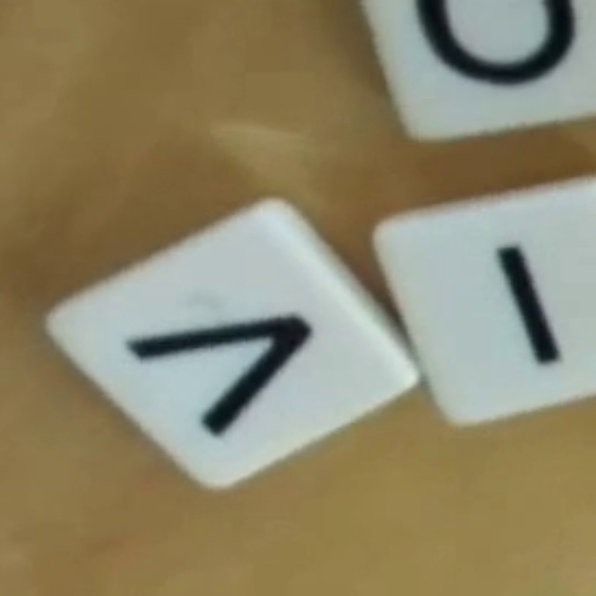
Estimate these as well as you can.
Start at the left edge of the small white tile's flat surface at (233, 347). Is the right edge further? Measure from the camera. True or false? False.
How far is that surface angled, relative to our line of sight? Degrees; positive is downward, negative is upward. 25
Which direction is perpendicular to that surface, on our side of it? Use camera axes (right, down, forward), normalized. x=-0.22, y=0.38, z=-0.90
